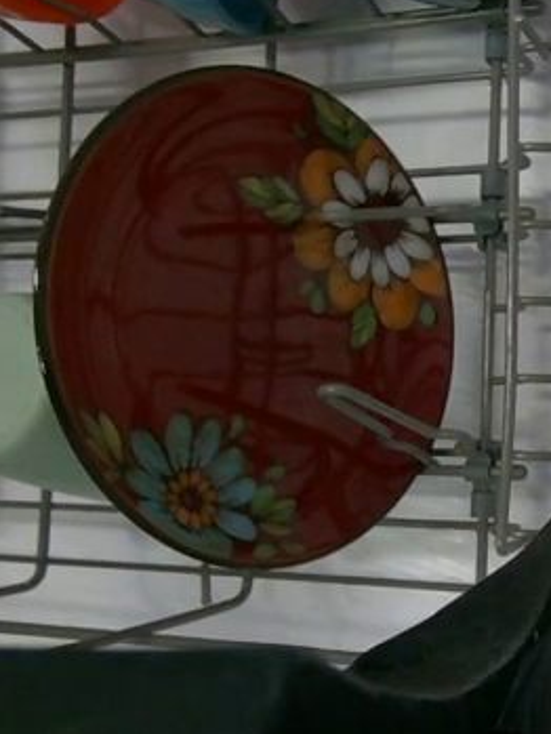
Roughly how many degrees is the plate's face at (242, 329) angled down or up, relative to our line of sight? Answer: up by 2 deg
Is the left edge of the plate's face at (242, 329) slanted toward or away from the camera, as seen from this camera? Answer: toward
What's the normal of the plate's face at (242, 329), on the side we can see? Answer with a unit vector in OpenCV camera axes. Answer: [0.53, 0.00, -0.85]
